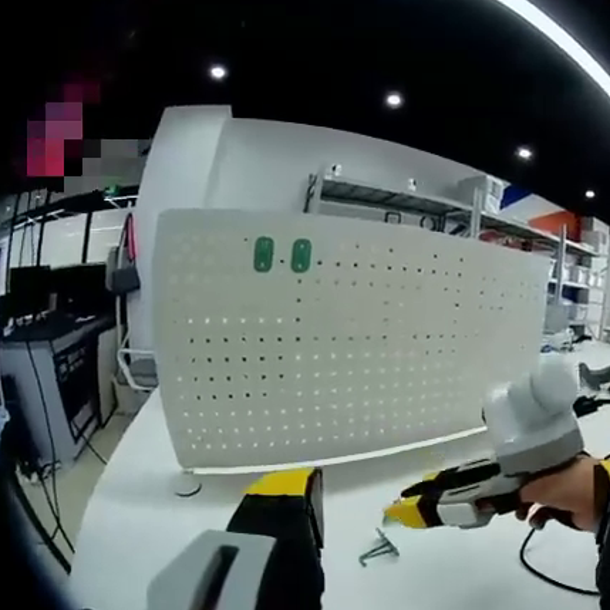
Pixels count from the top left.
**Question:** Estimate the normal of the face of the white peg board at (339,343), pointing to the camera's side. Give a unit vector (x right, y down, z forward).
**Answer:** [0.12, 0.10, -0.99]

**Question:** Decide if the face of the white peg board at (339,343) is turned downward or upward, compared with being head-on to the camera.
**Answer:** Down.

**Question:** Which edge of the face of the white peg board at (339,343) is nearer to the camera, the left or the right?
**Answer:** Left.

